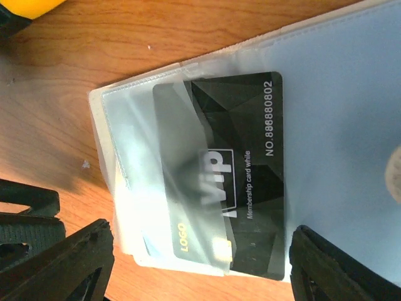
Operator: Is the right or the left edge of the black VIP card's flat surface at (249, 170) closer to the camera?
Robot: the right edge
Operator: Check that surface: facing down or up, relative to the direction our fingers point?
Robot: up
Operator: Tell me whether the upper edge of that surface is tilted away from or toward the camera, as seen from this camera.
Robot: toward the camera
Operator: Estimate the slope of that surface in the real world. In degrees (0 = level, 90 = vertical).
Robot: 3 degrees
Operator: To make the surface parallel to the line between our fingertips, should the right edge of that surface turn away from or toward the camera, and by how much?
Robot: turn it away from the camera by 21 degrees
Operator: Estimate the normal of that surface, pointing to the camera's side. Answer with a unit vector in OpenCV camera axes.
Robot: x=-0.37, y=0.23, z=-0.90
